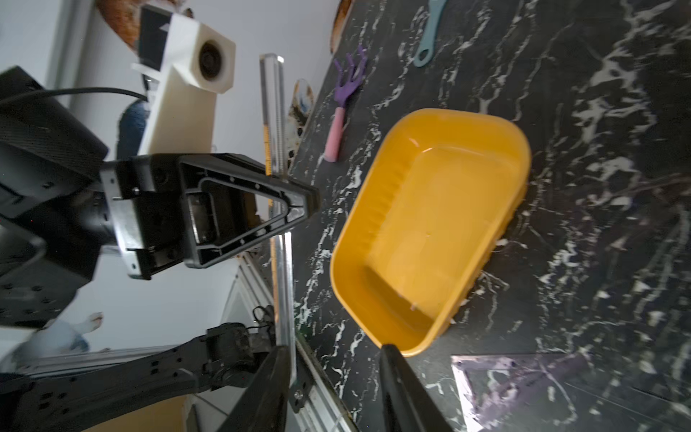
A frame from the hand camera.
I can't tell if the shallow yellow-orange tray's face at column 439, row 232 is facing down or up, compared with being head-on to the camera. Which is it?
up
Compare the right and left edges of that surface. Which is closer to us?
right
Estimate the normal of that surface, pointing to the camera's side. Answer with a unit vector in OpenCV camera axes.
(-0.69, -0.22, -0.69)
